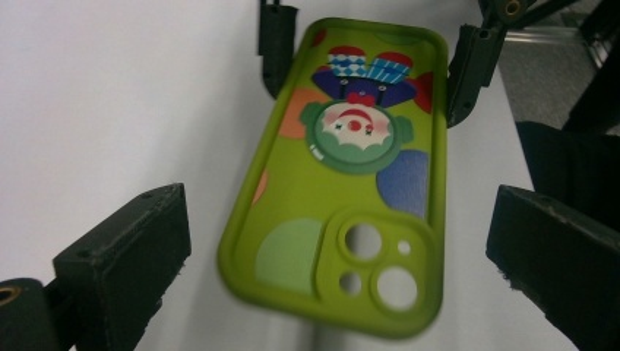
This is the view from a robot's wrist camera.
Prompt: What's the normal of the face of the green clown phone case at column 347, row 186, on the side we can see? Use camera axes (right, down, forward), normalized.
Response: [-0.03, -0.53, -0.85]

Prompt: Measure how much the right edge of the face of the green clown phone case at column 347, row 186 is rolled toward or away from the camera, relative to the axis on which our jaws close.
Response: Toward by 2°

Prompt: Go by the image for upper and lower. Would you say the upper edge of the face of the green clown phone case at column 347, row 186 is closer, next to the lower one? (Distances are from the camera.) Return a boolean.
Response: False

